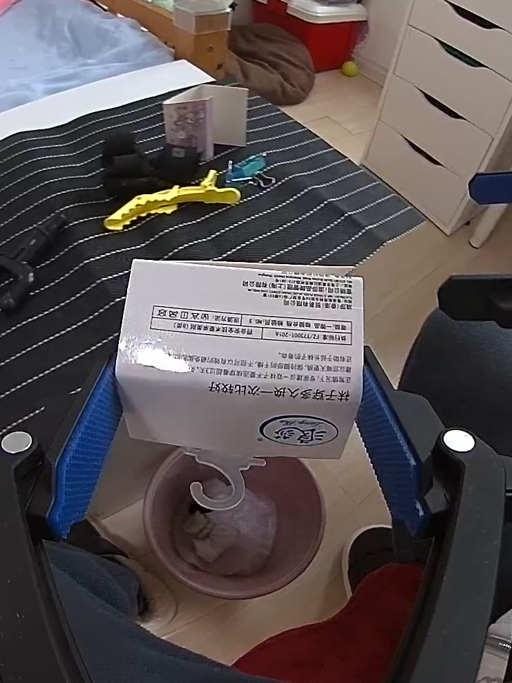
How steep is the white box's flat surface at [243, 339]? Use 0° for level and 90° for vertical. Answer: 24 deg
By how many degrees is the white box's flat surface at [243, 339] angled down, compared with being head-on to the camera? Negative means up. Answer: -6
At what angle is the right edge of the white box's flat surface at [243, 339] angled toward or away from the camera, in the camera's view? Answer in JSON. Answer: {"direction": "away", "degrees": 3}
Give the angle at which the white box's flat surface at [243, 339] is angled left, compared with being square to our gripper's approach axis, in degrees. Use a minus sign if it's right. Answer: -1
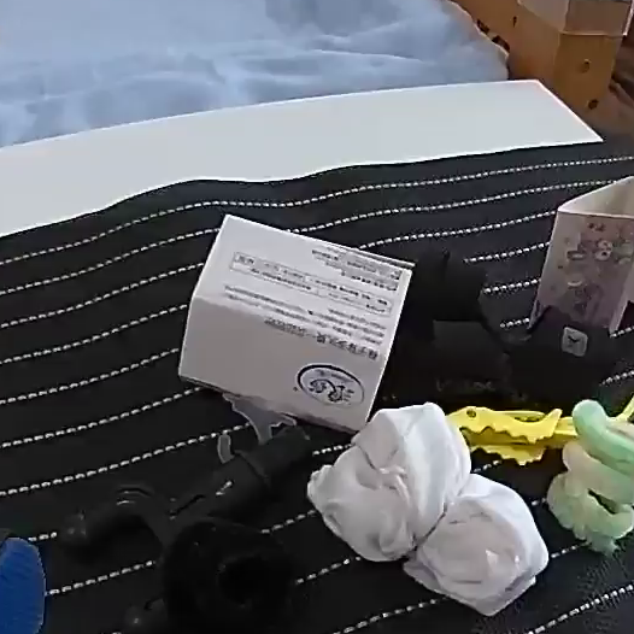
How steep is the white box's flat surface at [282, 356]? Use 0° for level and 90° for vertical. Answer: 69 deg
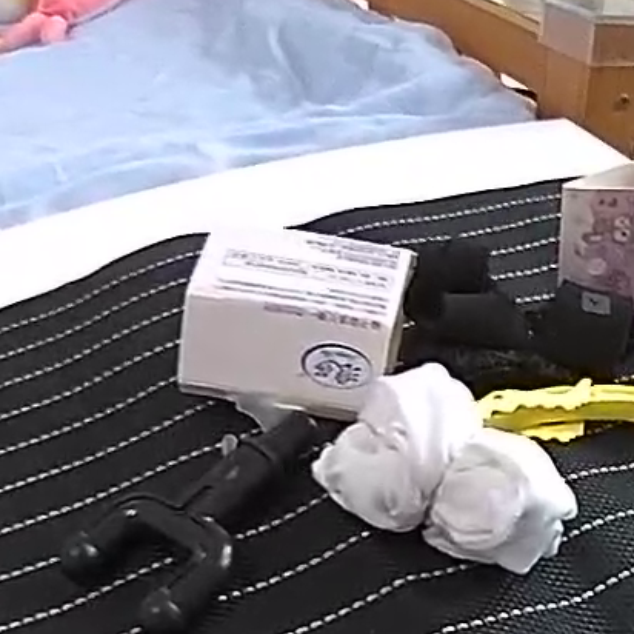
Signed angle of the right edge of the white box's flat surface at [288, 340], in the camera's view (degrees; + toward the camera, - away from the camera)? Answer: 11
